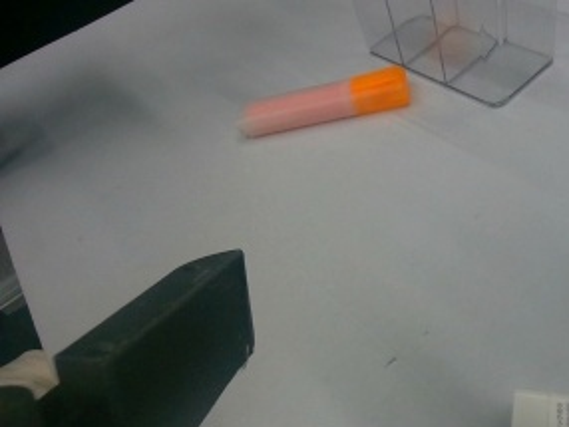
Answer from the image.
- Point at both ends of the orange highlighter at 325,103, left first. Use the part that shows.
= 238,123 and 408,84
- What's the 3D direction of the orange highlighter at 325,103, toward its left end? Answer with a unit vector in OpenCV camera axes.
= [-0.89, 0.19, 0.41]
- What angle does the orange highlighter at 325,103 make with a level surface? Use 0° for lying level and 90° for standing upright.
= 1°
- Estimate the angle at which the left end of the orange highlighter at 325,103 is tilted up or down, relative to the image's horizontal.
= 13° down
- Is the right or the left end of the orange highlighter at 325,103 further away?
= left
